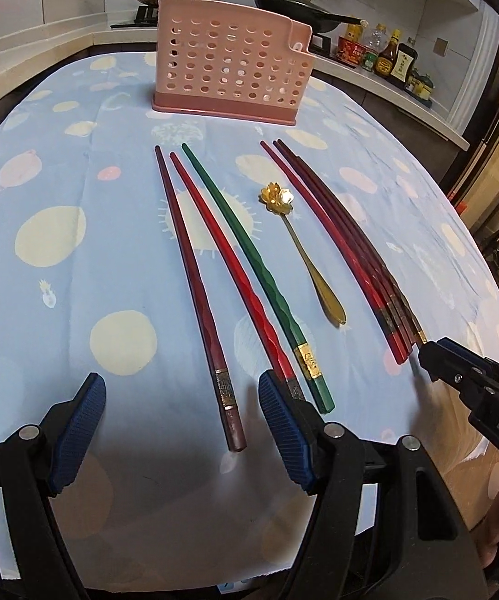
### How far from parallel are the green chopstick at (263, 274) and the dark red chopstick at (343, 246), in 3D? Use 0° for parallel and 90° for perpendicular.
3 degrees

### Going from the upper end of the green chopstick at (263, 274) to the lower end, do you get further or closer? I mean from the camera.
closer

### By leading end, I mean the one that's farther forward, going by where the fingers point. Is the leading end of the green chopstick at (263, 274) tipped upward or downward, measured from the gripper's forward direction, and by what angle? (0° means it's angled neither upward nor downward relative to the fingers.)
upward by 46 degrees

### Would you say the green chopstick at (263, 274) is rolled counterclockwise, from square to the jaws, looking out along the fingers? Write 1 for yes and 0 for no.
1

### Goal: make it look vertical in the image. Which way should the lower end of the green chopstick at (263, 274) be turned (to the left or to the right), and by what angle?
turn it to the left by 28 degrees

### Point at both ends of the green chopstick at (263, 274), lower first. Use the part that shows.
(328, 412) and (182, 144)

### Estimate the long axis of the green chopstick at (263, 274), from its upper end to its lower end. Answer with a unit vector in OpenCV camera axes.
(0.41, 0.84, -0.36)

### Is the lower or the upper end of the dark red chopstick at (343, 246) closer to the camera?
the lower end

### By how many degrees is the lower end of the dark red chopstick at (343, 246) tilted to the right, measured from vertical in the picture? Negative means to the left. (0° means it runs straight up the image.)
33

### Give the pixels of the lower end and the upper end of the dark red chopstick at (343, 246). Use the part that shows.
(404, 362) and (261, 142)

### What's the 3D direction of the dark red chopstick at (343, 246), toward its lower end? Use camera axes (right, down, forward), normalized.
(0.37, 0.85, -0.38)

